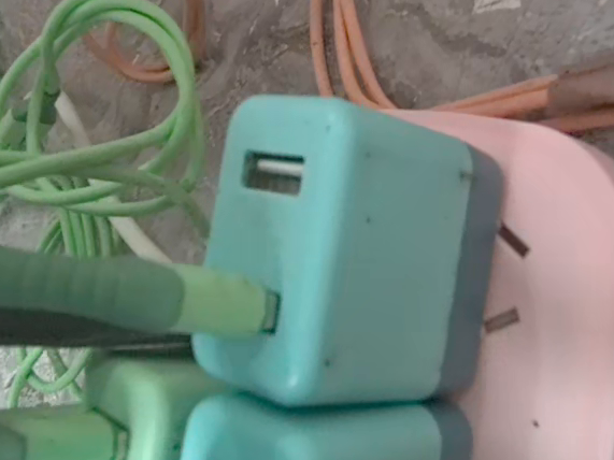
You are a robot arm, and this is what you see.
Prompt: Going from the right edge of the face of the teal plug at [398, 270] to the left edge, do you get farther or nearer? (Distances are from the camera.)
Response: Nearer

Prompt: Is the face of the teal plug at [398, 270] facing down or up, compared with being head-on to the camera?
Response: Down

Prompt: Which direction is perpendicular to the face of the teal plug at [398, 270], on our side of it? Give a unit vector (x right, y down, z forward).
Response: (0.62, 0.14, -0.77)

